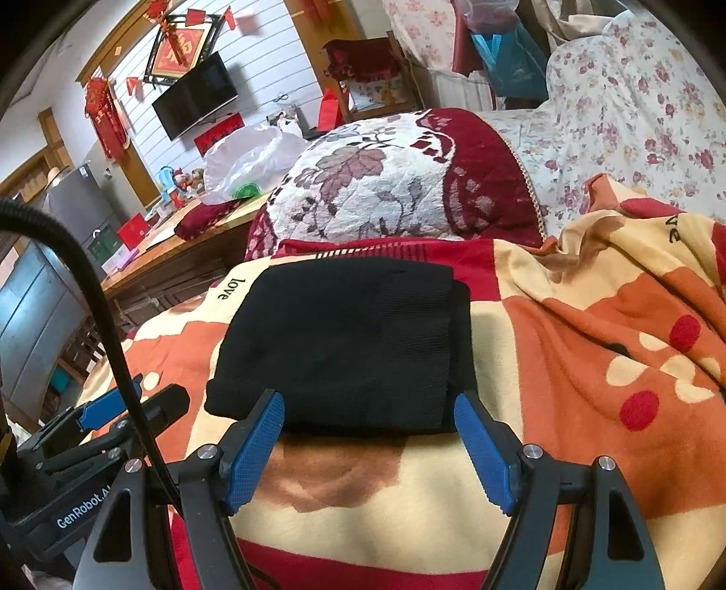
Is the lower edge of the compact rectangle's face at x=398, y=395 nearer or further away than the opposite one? Nearer
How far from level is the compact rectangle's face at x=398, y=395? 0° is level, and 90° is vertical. 13°
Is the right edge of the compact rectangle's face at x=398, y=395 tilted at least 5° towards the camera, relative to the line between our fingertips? Yes
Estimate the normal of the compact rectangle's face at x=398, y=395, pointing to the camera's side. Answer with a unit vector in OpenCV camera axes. [-0.25, -0.54, -0.81]
